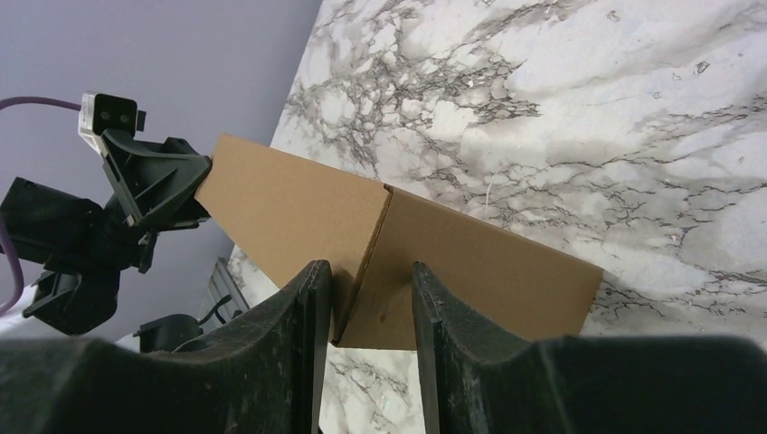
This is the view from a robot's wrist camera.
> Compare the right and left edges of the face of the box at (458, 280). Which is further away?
the right edge
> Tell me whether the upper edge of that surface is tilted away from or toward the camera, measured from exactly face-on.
toward the camera
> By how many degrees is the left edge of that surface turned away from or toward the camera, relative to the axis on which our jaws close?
toward the camera by 35 degrees
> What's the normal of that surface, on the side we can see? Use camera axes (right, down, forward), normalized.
[0.56, 0.15, -0.82]
